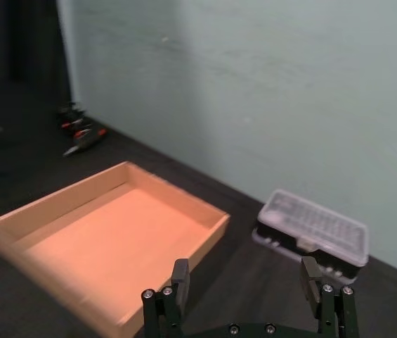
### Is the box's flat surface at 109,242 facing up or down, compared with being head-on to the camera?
Up

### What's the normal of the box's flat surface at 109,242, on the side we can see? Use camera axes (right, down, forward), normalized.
x=0.16, y=-0.84, z=-0.51

